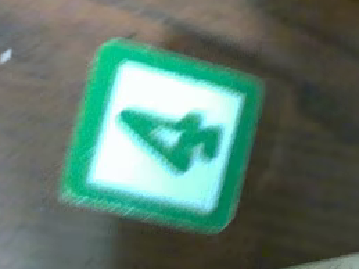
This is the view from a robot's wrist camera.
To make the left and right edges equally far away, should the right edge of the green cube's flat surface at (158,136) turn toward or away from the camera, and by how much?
Turn it away from the camera by 7 degrees

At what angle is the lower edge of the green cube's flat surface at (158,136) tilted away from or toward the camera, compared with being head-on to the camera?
Toward by 8 degrees

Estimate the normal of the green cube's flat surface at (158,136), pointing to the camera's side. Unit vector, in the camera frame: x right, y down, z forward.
x=-0.08, y=-0.14, z=-0.99

